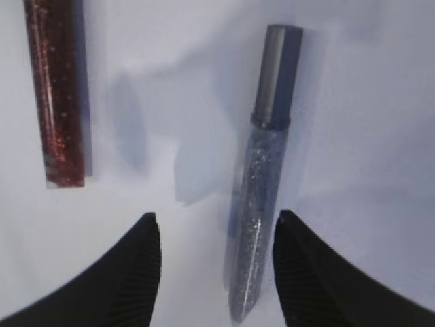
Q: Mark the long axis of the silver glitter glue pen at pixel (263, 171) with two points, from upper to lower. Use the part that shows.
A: (286, 25) and (239, 323)
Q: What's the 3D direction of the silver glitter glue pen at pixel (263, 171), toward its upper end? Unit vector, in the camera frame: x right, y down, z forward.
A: (0.08, -0.88, -0.47)
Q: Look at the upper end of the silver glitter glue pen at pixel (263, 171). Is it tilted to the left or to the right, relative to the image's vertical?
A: right
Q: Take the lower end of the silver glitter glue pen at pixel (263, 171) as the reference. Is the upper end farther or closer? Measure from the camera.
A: closer
